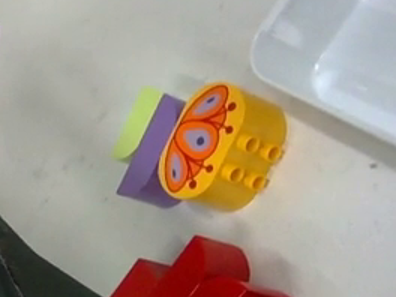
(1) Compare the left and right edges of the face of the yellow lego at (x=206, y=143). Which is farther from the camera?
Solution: the left edge
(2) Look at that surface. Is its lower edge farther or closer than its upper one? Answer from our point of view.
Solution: closer
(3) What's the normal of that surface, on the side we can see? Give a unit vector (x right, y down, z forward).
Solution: x=-0.64, y=-0.25, z=-0.72
